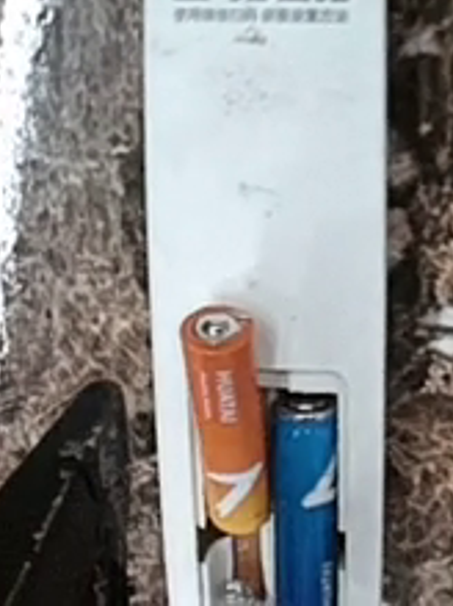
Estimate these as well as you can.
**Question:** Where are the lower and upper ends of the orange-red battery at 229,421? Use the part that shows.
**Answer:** 244,535 and 216,307

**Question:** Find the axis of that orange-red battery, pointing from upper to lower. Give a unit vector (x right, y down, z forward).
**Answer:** (0.08, 0.84, 0.54)

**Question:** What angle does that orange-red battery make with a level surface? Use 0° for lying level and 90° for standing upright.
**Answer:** 15 degrees.

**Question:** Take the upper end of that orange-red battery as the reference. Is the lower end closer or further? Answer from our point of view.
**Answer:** Further.

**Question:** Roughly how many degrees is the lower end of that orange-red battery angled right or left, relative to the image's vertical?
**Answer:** 7 degrees right.

